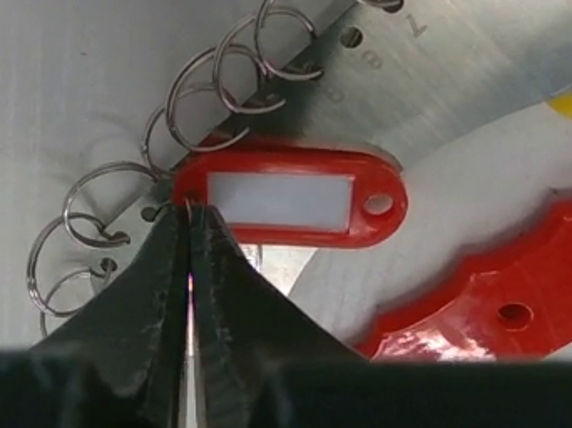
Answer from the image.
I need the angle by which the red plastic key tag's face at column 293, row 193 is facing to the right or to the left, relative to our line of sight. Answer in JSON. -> {"direction": "right", "degrees": 1}
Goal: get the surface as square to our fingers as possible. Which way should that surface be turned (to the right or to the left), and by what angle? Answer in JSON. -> {"turn": "right", "degrees": 7}
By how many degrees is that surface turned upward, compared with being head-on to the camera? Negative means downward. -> -26
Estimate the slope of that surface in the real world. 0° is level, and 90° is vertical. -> 4°
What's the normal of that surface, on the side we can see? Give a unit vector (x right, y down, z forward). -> [0.00, 0.47, -0.88]
